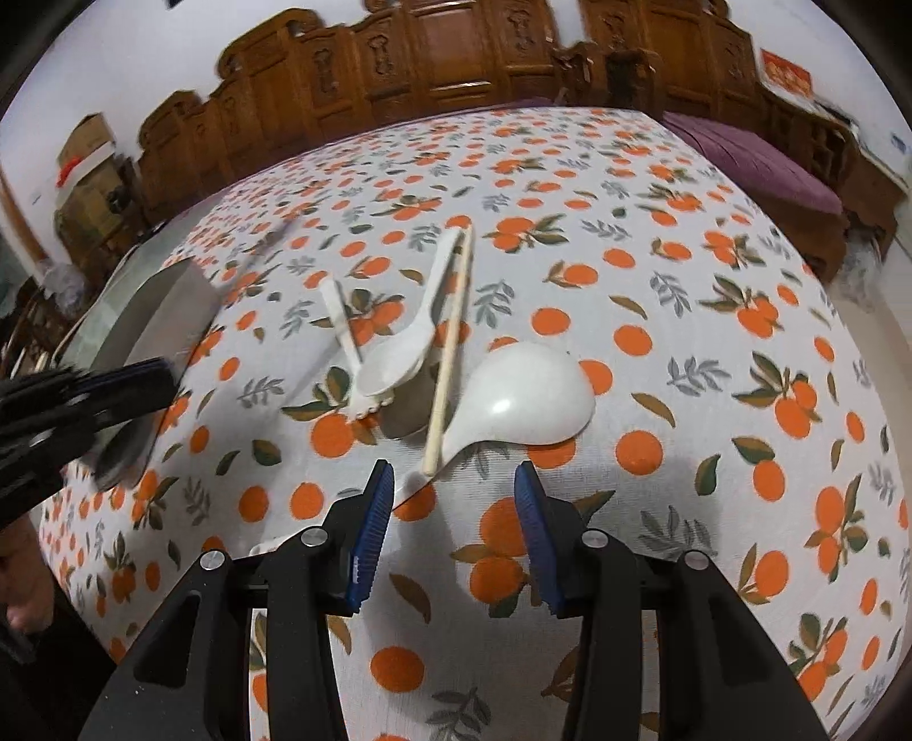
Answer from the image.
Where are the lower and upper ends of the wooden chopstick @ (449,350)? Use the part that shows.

(427,475) and (472,225)

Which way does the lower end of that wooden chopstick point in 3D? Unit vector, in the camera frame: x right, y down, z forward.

[-0.11, 0.74, -0.66]

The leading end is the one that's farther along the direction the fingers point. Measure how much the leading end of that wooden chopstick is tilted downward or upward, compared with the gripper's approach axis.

Up by 36 degrees

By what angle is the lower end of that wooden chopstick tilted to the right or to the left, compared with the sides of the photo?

Left by 10 degrees

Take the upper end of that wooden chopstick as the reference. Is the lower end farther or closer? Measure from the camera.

Closer

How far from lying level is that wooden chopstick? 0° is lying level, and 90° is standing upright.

7 degrees

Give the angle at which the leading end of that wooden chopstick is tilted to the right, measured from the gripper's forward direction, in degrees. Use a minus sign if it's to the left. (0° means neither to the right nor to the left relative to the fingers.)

8

